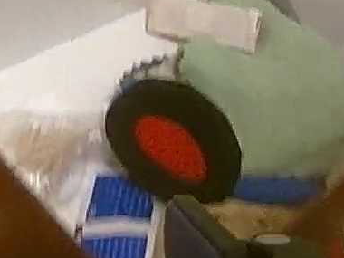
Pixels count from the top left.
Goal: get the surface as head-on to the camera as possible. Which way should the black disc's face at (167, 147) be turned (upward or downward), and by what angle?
turn it 8 degrees downward
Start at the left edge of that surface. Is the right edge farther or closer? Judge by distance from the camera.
farther
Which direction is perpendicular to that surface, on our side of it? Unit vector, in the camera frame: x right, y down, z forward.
[0.22, -0.16, -0.96]
